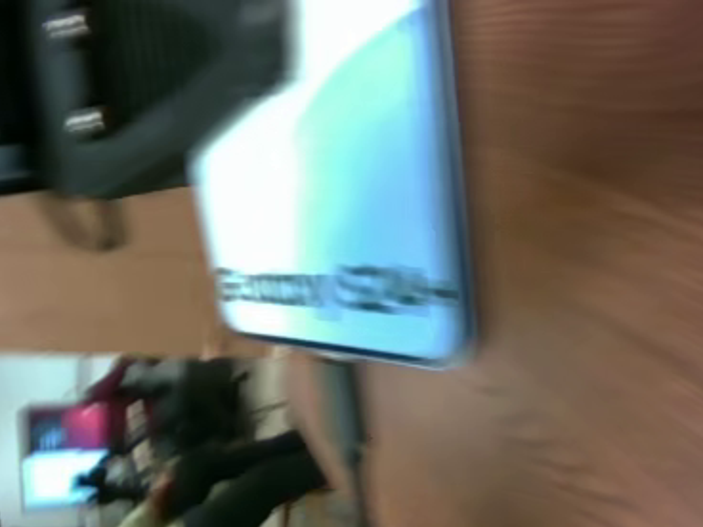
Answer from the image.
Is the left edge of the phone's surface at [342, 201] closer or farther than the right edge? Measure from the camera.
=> farther
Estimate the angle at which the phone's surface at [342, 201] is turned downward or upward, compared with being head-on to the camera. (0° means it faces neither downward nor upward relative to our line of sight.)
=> 7 deg down
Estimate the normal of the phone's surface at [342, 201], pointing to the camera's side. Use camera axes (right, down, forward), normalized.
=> (-0.70, 0.14, -0.70)
